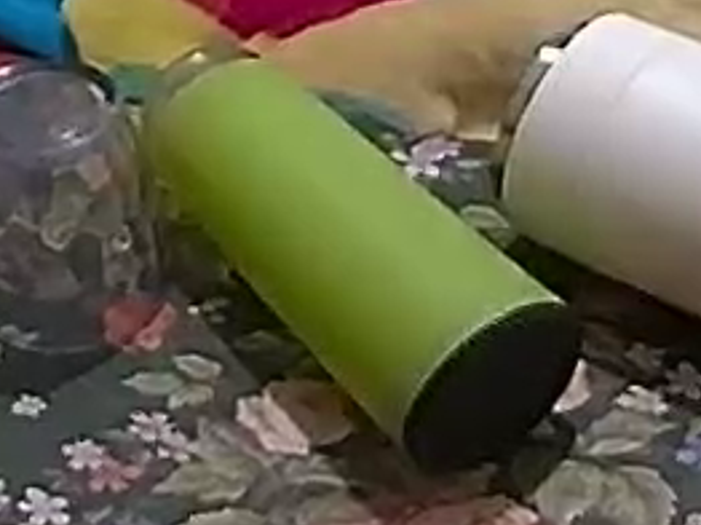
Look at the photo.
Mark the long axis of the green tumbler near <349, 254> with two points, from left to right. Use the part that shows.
<170, 73> and <532, 427>
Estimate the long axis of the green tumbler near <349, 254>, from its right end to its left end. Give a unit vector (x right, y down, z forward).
x=-0.56, y=-0.58, z=0.59
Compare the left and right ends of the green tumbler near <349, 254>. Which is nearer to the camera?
The right end.
